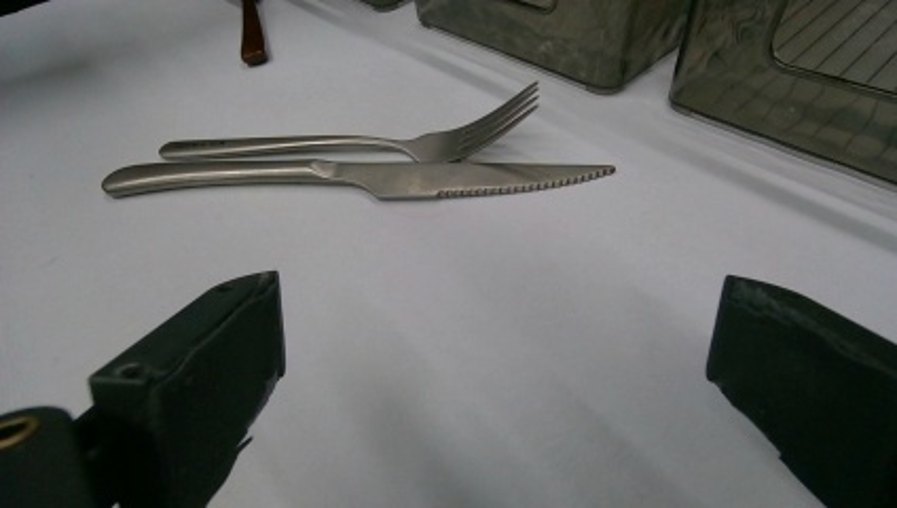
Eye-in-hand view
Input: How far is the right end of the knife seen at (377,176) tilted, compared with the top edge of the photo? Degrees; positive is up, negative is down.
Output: -1
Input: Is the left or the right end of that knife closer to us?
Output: The right end.
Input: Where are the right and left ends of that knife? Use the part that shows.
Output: (613,180) and (101,172)
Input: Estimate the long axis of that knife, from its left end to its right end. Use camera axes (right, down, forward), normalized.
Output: (0.98, 0.05, -0.17)
